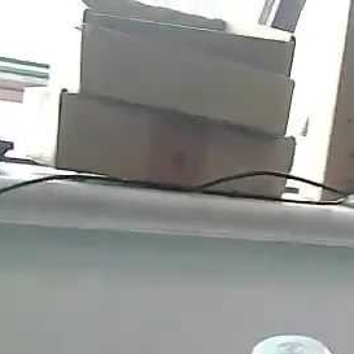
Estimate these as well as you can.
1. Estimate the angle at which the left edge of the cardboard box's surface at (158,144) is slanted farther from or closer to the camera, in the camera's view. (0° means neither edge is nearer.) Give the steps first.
Normal (right, down, forward): x=0.30, y=0.13, z=-0.95
Result: closer to the camera by 16°
